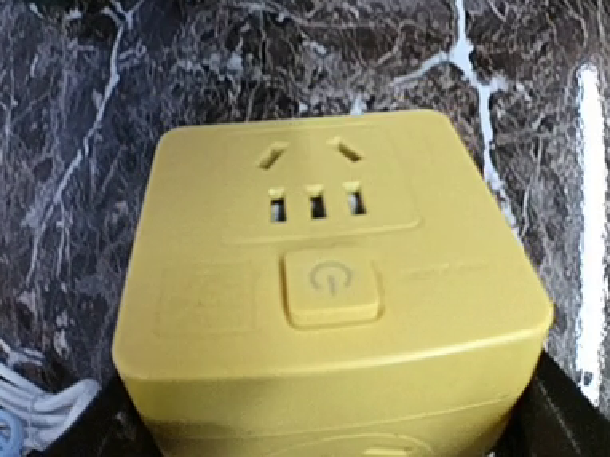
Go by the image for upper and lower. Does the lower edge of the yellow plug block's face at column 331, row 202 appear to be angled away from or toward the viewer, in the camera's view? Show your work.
Normal (right, down, forward): x=-0.06, y=-0.72, z=-0.69
Result: Toward the viewer.
